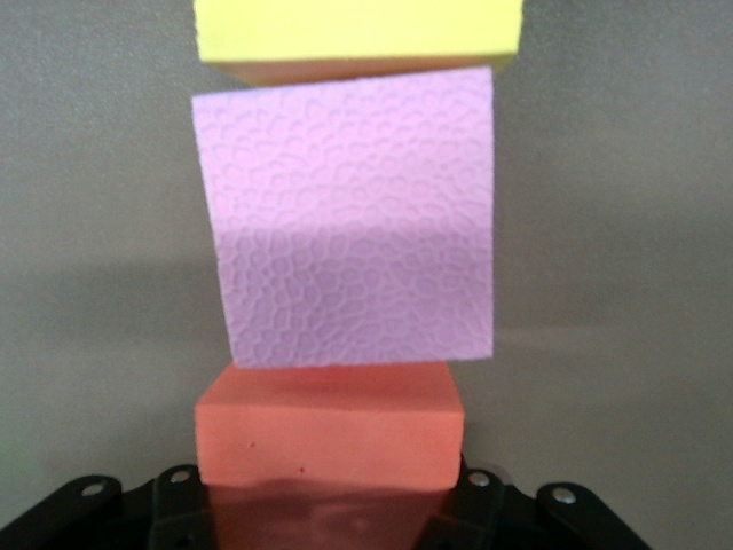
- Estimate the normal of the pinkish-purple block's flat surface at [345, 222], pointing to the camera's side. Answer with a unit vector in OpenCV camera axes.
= [-0.05, 0.25, -0.97]
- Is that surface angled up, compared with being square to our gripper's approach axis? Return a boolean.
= false
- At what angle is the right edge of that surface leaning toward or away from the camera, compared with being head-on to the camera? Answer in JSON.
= {"direction": "toward", "degrees": 6}
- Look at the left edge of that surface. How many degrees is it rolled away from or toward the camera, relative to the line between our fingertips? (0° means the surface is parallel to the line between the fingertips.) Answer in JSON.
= {"direction": "away", "degrees": 3}
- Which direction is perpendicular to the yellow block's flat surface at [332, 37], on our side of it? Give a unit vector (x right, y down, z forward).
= [-0.07, 0.30, -0.95]
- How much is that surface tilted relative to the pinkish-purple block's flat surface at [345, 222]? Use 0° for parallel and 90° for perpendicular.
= 3°
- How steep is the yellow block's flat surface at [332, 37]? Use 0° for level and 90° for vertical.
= 3°
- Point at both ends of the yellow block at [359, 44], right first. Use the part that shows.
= [519, 42] and [198, 46]
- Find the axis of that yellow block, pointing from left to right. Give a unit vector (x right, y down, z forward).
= [1.00, 0.02, -0.07]
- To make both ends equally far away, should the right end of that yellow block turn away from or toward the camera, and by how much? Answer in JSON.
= {"turn": "away", "degrees": 6}
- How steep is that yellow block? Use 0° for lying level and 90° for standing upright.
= 0°
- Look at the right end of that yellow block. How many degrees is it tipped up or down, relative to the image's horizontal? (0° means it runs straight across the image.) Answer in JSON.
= {"direction": "up", "degrees": 1}
